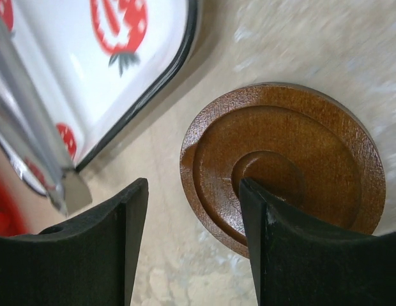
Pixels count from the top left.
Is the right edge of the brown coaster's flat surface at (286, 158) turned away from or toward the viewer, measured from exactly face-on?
Toward
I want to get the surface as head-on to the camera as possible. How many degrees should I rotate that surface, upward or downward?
Turn it 20° up
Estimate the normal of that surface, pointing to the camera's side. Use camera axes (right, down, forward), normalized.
(-0.50, 0.32, -0.80)
